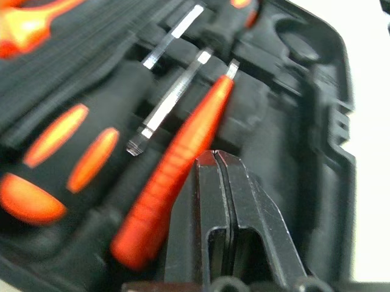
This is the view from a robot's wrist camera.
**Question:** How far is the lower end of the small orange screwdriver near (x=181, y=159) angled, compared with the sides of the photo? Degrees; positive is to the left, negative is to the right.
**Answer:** 31

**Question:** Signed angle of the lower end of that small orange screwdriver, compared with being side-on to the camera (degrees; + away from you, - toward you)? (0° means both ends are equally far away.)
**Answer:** -35

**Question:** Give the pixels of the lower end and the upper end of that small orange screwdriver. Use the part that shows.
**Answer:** (x=120, y=262) and (x=239, y=62)

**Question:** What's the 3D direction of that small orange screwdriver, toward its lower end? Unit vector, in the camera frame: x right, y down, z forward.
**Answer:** [-0.43, 0.73, -0.53]

